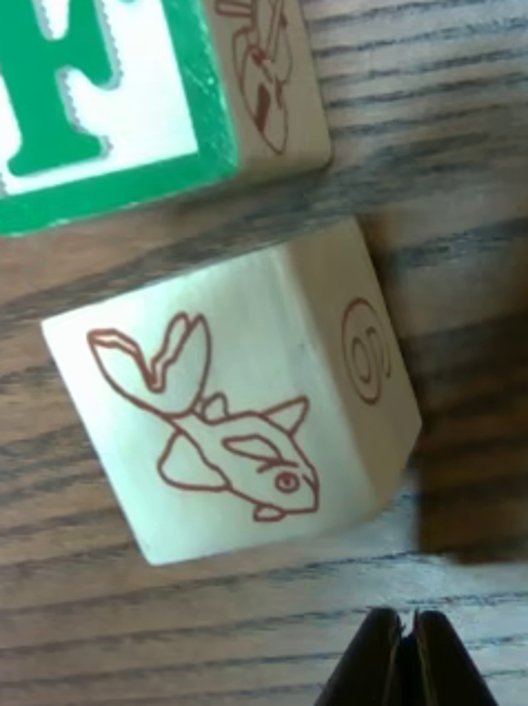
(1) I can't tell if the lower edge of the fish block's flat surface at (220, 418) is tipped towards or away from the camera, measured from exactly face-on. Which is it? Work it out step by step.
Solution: Normal (right, down, forward): x=-0.33, y=0.27, z=-0.90
Result: away from the camera
